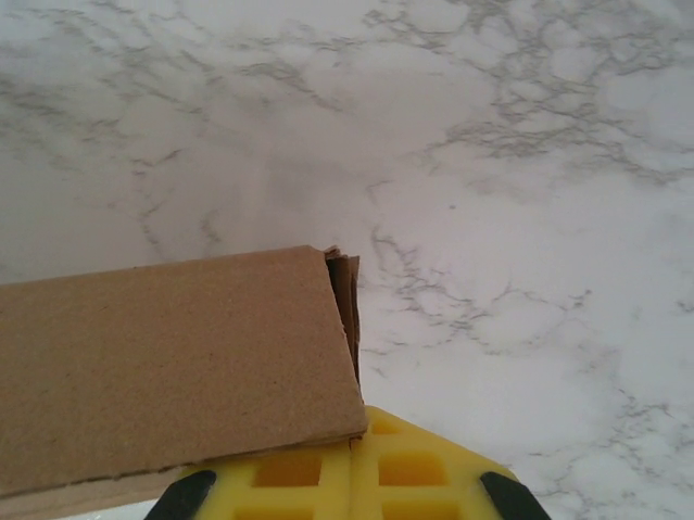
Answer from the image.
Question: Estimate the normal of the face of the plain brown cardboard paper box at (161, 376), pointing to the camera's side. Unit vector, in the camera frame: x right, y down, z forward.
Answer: [-0.01, -0.74, -0.67]

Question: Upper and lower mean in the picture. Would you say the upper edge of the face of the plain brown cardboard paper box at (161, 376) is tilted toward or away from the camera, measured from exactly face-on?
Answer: Away

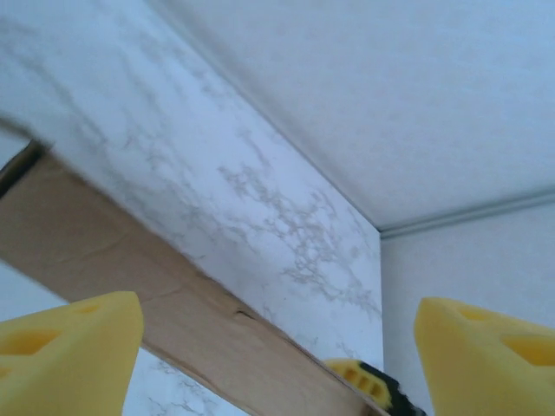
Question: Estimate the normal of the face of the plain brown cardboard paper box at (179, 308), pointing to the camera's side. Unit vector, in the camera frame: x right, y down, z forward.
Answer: [0.32, 0.25, -0.91]

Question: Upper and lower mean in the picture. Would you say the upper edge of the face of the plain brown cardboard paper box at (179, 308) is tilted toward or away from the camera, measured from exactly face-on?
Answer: Toward

